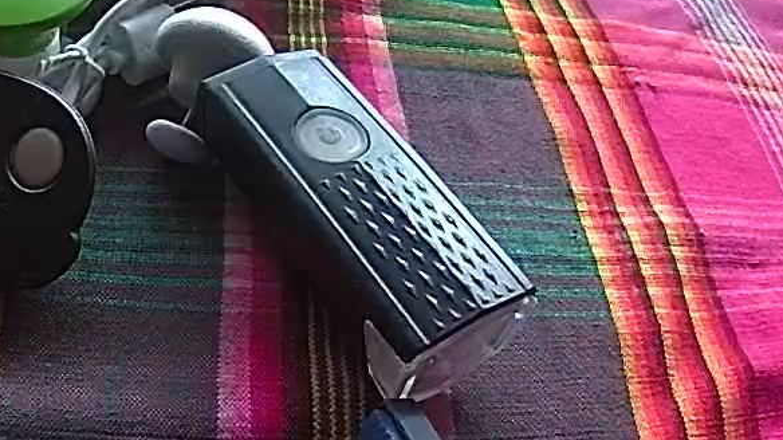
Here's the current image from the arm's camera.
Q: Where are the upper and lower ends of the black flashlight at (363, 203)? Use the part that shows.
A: (234, 53) and (485, 357)
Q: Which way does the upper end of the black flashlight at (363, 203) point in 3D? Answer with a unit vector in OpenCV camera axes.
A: [-0.58, -0.68, 0.45]
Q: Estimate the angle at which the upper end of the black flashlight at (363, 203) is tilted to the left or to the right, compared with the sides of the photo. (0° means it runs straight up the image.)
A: Left by 40 deg.
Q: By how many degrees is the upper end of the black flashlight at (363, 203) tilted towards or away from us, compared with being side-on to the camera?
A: Away by 30 deg.
